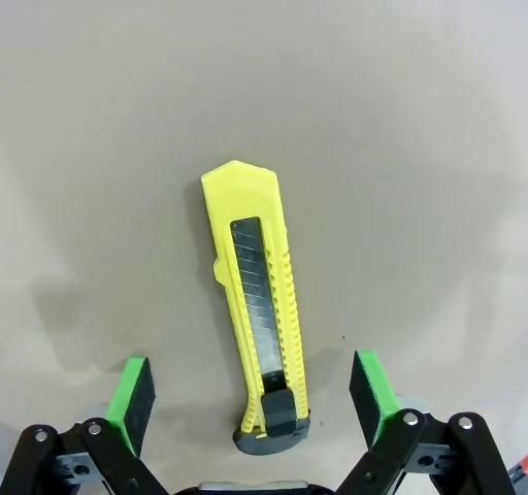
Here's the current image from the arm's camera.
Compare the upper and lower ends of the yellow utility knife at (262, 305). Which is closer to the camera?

the upper end

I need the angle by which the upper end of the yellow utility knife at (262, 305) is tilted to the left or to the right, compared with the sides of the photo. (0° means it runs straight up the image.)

to the left by 10 degrees

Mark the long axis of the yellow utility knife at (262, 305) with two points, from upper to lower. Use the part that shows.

(235, 160) and (289, 450)

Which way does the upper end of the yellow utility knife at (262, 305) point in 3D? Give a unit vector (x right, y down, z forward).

x=-0.15, y=-0.88, z=-0.45

